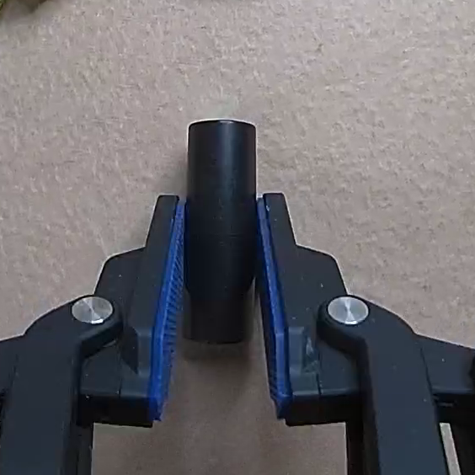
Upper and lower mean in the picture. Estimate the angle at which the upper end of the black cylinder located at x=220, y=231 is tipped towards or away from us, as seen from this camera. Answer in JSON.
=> {"direction": "towards", "degrees": 4}
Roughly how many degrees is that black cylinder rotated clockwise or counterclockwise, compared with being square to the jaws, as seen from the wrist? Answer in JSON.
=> {"direction": "CW", "degrees": 1}
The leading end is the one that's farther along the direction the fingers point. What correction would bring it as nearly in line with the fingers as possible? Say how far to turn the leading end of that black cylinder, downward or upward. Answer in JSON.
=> {"turn": "down", "degrees": 62}
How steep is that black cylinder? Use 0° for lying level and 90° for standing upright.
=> 4 degrees.
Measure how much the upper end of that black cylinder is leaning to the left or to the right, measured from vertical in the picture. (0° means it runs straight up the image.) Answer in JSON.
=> {"direction": "right", "degrees": 1}
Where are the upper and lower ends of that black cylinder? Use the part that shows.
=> x=222, y=119 and x=219, y=342
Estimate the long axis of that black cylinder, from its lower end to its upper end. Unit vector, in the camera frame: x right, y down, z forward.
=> x=0.01, y=-1.00, z=-0.08
